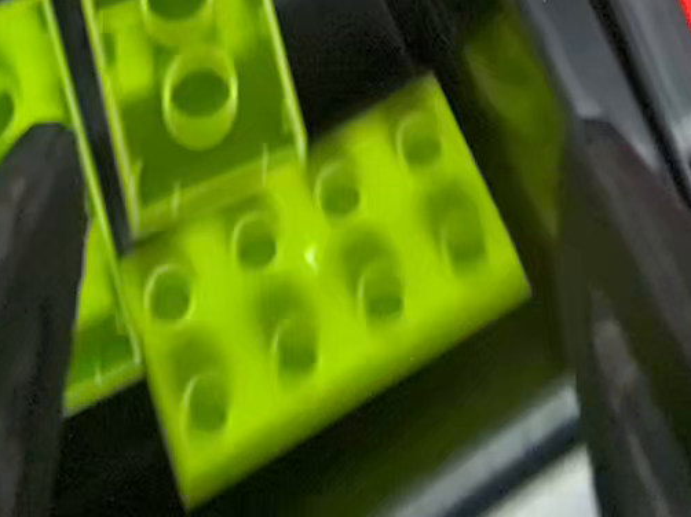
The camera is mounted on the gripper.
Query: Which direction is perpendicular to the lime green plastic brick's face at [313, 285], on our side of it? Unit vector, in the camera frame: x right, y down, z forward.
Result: [0.20, 0.21, -0.96]
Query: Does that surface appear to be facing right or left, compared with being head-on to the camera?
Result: right
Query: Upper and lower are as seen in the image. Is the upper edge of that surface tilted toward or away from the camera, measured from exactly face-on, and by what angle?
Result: 14° toward the camera
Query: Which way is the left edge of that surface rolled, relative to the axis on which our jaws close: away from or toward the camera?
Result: toward the camera
